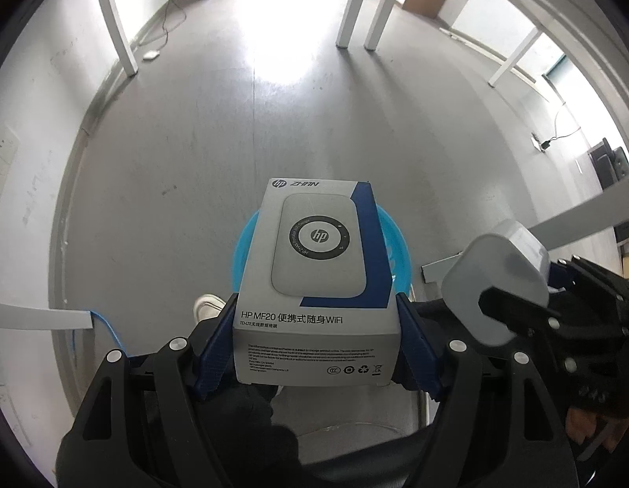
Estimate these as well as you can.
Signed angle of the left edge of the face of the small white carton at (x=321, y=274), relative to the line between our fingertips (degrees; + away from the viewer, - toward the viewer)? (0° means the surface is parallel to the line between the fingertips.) -2
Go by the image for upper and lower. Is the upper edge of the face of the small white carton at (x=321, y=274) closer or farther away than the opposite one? Farther away
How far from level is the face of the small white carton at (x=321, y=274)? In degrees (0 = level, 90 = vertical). 27 deg
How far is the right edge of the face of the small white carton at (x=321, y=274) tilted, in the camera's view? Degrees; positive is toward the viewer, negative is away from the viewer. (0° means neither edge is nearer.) -5
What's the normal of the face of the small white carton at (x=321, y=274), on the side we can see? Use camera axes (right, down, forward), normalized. (0.05, -0.66, -0.75)
